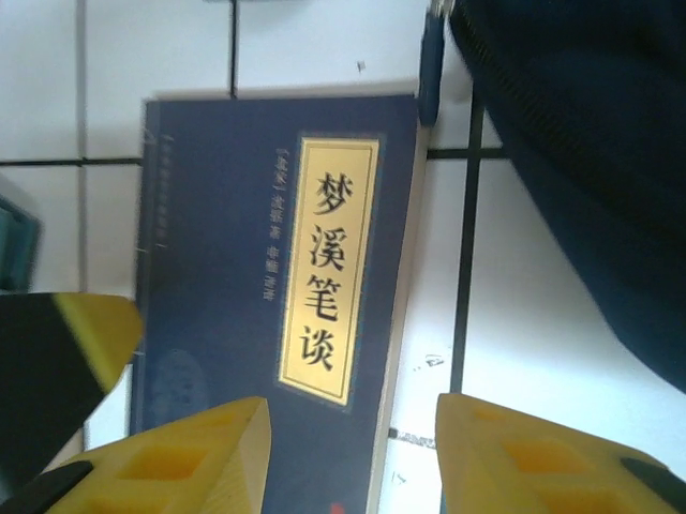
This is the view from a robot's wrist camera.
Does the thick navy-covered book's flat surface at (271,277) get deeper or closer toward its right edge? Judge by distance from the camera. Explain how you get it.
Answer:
Normal (right, down, forward): (-0.44, 0.05, -0.90)
Result: closer
